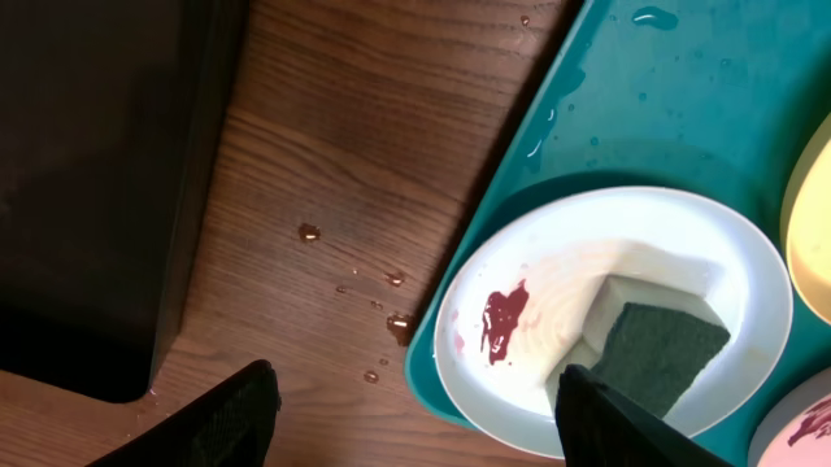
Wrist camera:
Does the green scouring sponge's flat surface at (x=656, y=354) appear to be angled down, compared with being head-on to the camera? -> yep
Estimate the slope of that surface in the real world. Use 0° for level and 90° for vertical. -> 4 degrees
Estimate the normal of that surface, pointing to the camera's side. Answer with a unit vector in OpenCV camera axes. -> [-0.07, 0.37, -0.92]
